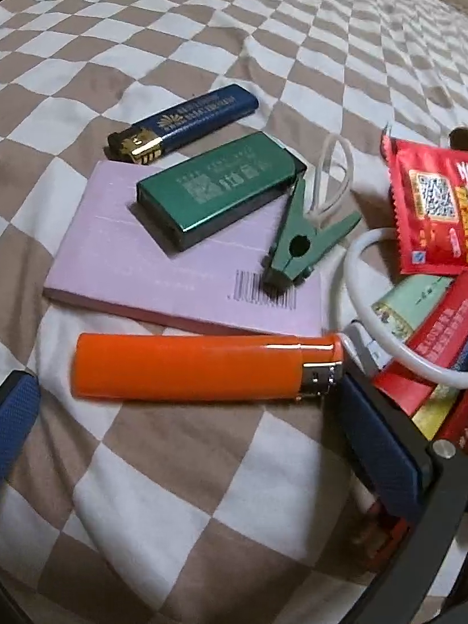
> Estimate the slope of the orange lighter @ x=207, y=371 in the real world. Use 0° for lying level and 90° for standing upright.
3°
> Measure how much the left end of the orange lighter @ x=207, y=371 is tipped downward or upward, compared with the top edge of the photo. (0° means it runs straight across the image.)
1° down
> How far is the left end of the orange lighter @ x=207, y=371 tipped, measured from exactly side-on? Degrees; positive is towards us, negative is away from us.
5
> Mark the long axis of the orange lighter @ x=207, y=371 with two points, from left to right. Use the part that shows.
x=70, y=367 and x=345, y=364
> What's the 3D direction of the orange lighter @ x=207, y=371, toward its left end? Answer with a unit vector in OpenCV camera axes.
x=-0.99, y=0.00, z=-0.15
